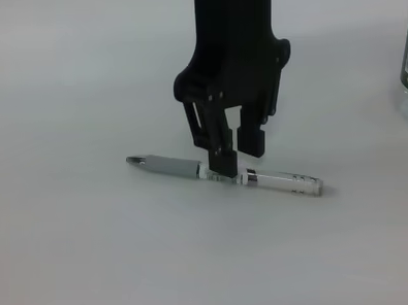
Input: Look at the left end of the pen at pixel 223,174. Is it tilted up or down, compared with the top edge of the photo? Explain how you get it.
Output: Ends: left 126,160; right 323,188
Result: Up.
